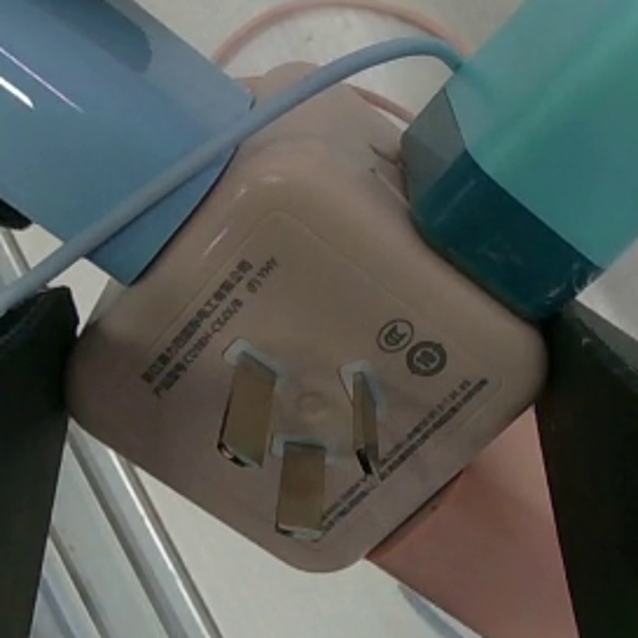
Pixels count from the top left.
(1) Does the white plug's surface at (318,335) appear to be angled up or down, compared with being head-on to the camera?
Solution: down
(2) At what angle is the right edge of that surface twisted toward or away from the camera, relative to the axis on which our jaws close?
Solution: toward by 2°
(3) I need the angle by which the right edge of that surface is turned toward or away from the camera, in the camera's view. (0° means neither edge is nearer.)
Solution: toward by 2°
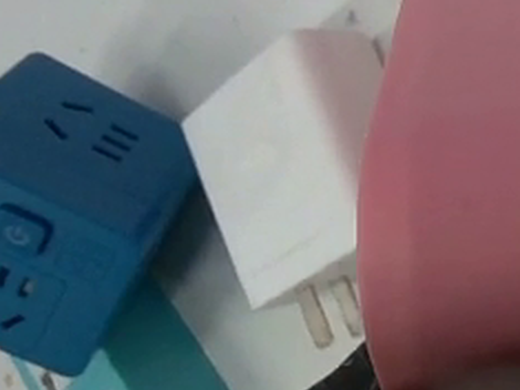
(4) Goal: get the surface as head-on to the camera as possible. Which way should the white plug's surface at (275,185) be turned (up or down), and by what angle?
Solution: turn it up by 7°
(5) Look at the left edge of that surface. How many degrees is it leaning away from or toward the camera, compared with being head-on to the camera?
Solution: away by 50°
